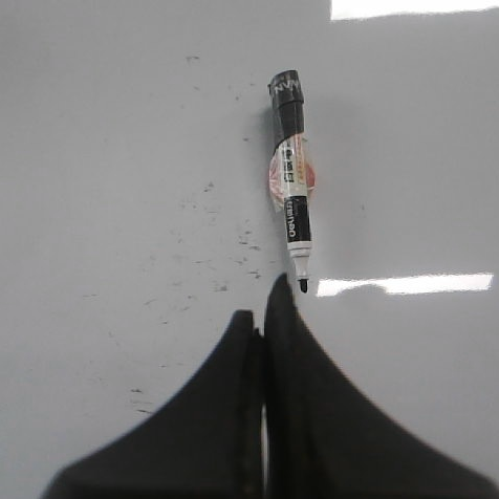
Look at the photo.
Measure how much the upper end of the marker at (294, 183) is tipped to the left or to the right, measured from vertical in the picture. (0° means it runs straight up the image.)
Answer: 5° left.
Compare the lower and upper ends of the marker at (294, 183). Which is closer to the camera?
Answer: Lower.
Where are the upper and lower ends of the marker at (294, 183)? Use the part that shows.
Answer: (283, 71) and (304, 292)
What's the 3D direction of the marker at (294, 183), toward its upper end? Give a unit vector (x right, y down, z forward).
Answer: (-0.08, -0.99, 0.08)
